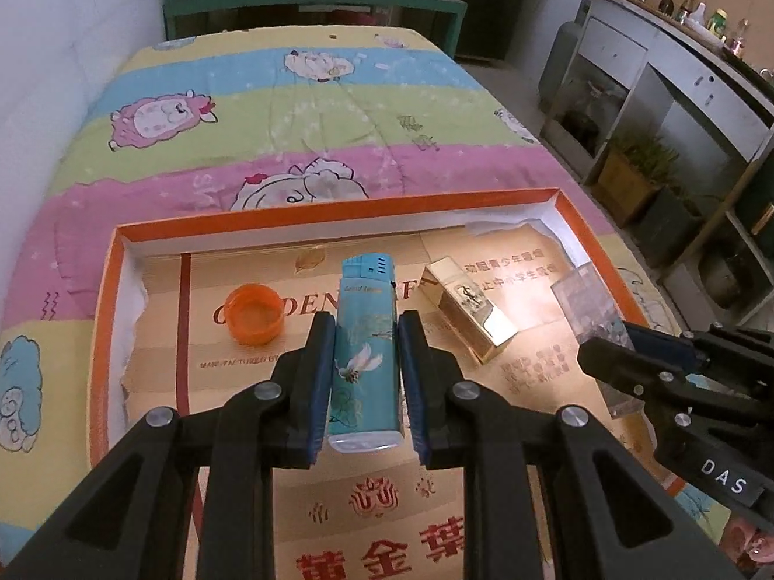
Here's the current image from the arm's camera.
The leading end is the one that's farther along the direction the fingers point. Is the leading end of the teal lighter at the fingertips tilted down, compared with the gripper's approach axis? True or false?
false
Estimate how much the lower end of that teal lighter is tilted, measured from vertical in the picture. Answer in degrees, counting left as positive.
2
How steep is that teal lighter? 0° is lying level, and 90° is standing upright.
3 degrees
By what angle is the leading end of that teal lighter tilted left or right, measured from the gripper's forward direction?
right by 2 degrees
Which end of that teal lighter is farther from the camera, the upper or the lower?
the upper end
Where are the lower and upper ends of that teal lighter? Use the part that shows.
[364, 454] and [370, 252]
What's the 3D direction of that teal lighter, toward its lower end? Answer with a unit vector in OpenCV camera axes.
[0.00, 0.86, -0.50]
